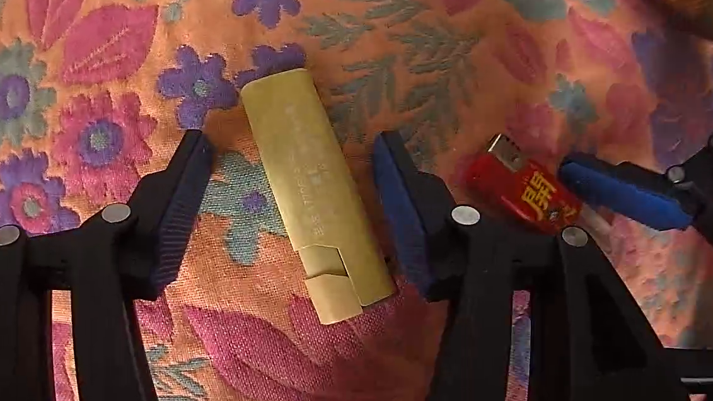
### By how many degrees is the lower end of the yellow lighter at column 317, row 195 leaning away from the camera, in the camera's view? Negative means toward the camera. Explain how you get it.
Ends: lower column 363, row 313; upper column 272, row 75
Axis, upper to lower (right, down, forward): x=0.38, y=0.92, z=-0.12
Result: -11

